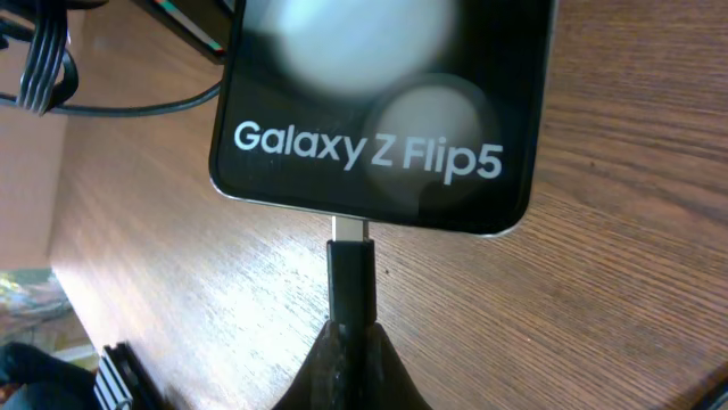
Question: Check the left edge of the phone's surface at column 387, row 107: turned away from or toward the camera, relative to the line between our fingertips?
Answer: away from the camera

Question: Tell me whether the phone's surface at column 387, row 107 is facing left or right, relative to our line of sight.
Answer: left

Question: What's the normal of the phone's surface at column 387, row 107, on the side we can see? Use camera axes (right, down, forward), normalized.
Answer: x=-0.20, y=-0.06, z=-0.98

